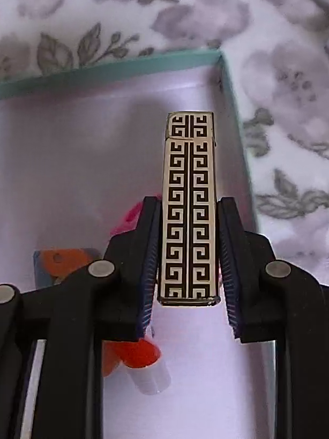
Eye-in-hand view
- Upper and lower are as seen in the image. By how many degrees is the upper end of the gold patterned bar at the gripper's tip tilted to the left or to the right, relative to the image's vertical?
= to the right by 2°
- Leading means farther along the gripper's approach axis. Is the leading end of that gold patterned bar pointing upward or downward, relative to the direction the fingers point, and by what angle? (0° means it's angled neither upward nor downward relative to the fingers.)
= upward by 35°
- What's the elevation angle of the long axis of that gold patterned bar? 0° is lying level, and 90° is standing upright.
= 17°
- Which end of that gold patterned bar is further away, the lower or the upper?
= the upper end
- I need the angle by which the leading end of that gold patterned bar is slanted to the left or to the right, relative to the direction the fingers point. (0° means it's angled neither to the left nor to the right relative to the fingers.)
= to the right by 2°
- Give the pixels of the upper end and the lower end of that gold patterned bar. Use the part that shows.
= <190, 111> and <185, 306>
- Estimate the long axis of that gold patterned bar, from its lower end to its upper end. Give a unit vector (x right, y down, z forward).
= [0.06, -0.92, 0.38]
